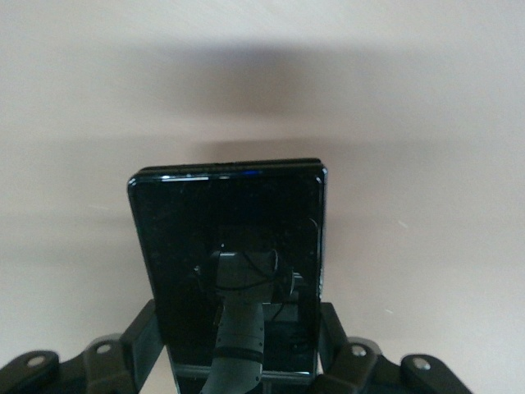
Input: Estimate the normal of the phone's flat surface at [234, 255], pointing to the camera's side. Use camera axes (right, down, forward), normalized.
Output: x=-0.02, y=0.37, z=-0.93
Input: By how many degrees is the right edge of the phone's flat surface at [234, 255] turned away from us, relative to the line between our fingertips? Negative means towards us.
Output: -1
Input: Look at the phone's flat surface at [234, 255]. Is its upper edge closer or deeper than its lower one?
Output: Closer.
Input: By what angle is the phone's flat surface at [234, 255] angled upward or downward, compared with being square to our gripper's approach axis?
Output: Down by 16 deg.
